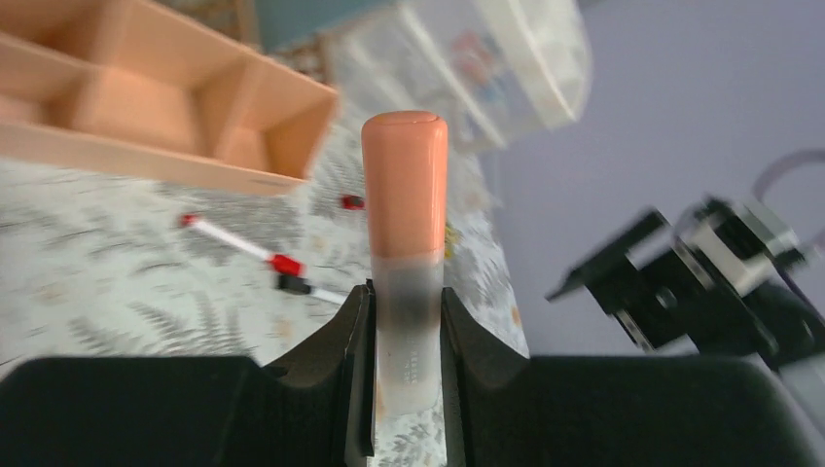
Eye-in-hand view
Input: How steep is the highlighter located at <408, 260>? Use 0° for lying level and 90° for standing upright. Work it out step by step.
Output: Ends: upper <407, 111>; lower <409, 415>
Axis, lower to upper (right, down, forward): [0.00, -0.90, -0.44]
Up: [0.83, -0.27, -0.49]
Result: 27°
